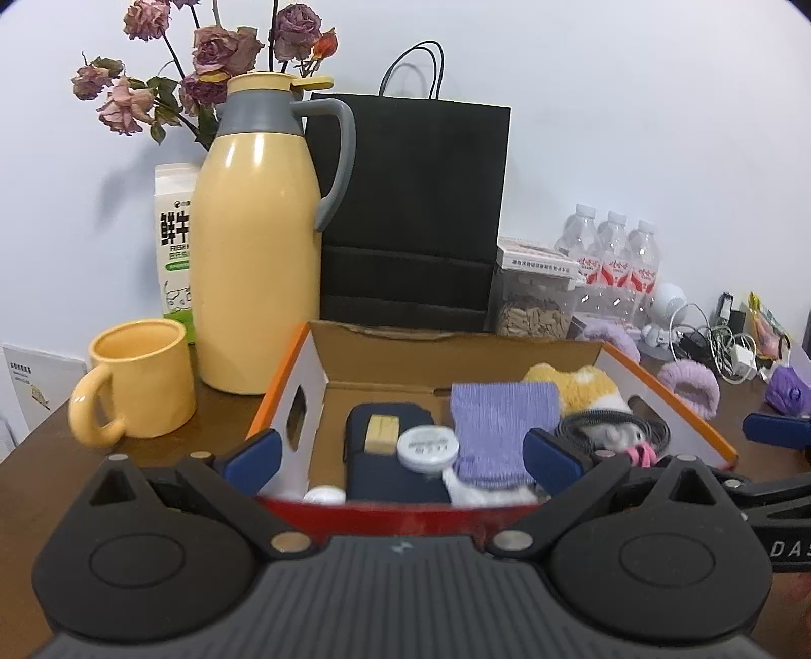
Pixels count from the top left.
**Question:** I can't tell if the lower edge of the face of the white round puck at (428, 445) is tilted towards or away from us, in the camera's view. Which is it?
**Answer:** towards

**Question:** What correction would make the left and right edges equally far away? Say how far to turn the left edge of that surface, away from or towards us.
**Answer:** turn it 4 deg away from us

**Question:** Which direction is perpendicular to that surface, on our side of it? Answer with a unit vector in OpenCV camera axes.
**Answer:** (0.01, -0.92, -0.40)

